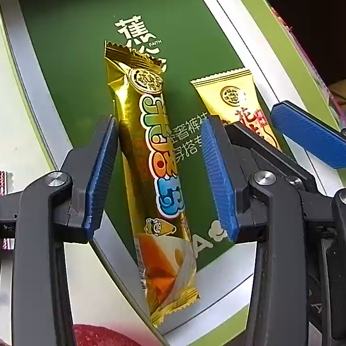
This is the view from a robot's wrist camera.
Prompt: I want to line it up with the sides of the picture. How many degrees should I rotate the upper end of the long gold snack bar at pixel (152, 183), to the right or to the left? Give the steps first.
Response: Ends: upper (131, 38); lower (177, 322)
Result: Turn it to the right by 9°.

